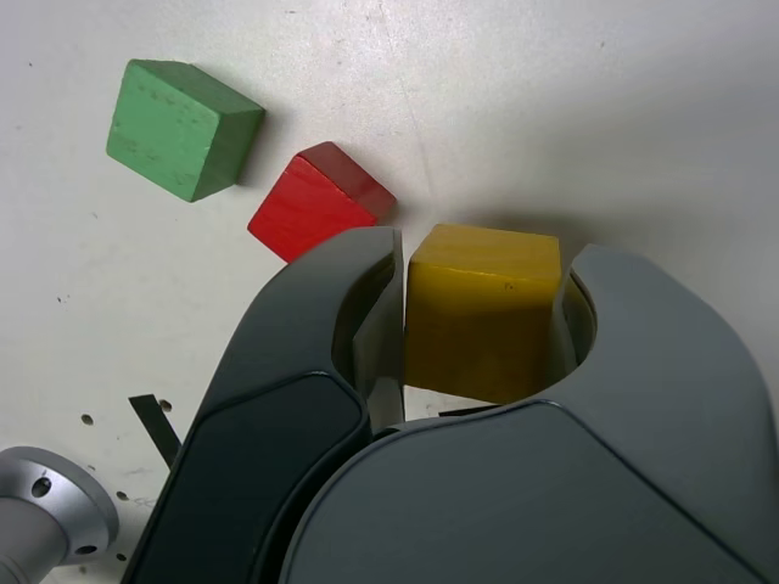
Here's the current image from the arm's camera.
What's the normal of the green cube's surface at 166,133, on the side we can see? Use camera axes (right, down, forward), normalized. [-0.13, 0.39, -0.91]
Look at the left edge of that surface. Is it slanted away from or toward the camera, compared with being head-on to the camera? Away
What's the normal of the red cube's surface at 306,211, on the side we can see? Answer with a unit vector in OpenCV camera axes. [-0.18, 0.41, -0.89]
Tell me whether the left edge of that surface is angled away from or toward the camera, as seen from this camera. Away
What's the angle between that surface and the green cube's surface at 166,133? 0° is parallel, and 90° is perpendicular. 3°
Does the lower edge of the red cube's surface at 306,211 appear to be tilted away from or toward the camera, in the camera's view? Away
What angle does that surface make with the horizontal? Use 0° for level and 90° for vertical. 1°
